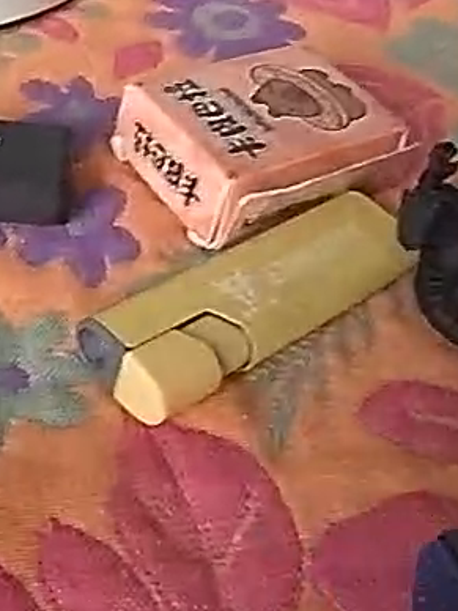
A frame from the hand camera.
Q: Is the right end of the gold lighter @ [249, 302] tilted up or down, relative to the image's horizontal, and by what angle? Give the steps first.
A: Ends: right [392, 212]; left [104, 389]
Result: Up by 32°.
